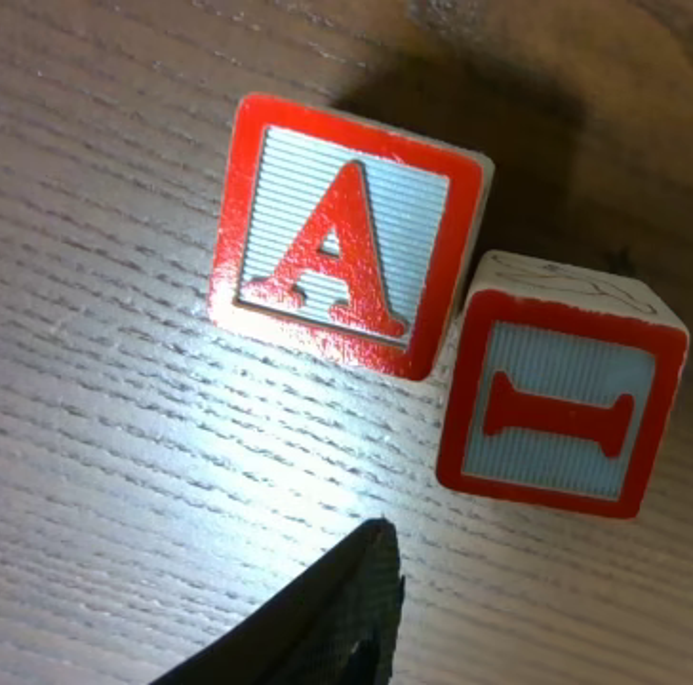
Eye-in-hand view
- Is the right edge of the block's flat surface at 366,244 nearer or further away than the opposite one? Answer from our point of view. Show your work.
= Normal (right, down, forward): x=-0.26, y=0.28, z=-0.92
Result: nearer
